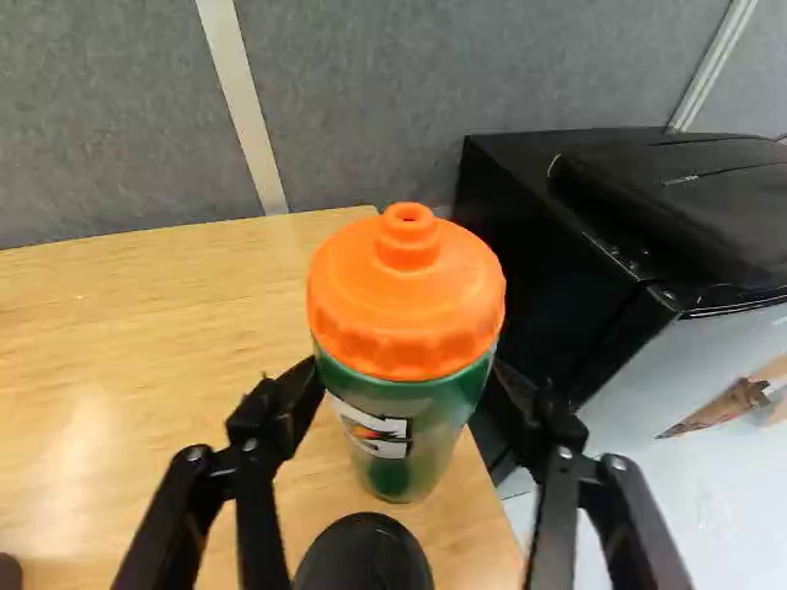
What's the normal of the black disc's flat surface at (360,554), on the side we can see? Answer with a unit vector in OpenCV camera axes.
x=-0.01, y=-0.71, z=-0.70
